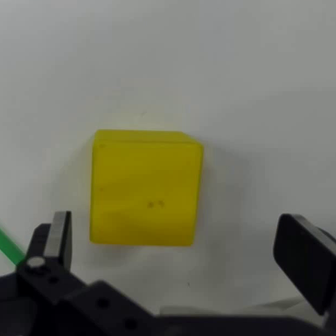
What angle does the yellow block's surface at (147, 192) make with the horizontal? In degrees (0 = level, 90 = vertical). 1°
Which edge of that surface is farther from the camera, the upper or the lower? the lower edge
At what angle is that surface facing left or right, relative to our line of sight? right by 5°
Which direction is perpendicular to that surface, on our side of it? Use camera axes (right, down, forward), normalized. x=0.14, y=0.20, z=-0.97
